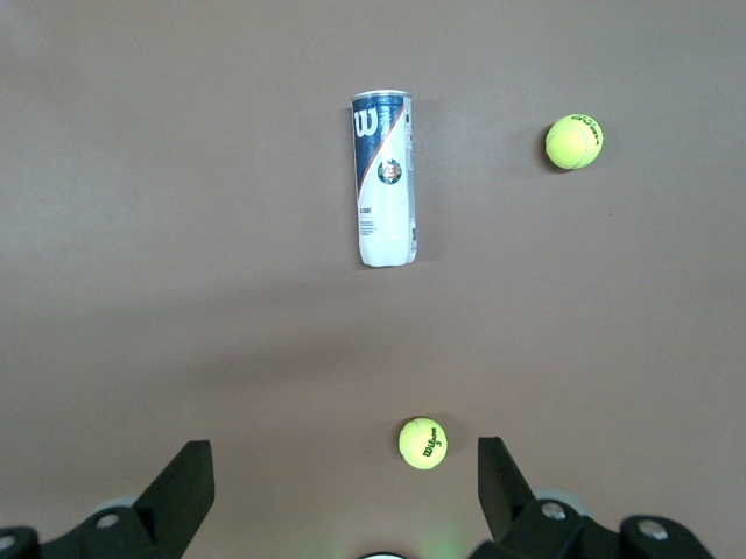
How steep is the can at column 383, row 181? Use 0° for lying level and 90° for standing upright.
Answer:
0°
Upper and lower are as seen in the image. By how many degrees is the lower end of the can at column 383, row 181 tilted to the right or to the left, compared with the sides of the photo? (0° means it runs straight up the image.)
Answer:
right by 3°
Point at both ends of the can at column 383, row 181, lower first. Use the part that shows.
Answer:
column 388, row 266 and column 378, row 90
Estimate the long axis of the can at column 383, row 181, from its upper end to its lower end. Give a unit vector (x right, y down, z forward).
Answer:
x=0.06, y=0.98, z=0.17
